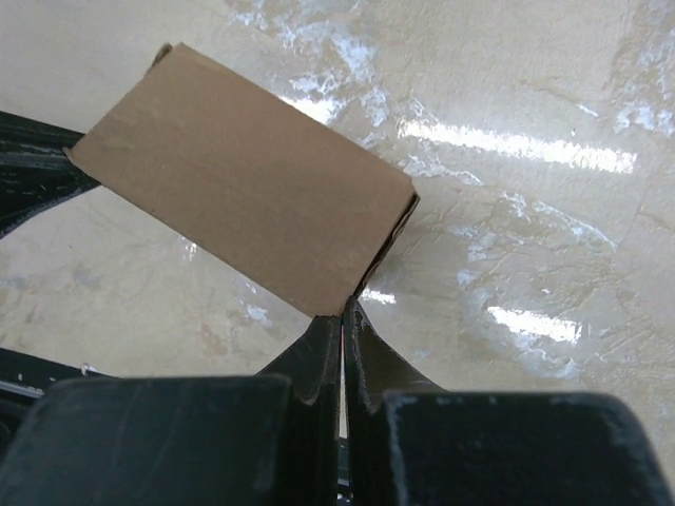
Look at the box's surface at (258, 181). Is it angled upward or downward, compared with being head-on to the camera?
upward
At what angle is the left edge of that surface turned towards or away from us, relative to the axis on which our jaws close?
towards us by 3 degrees
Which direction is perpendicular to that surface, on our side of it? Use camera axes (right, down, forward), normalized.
(0.04, -0.22, -0.98)
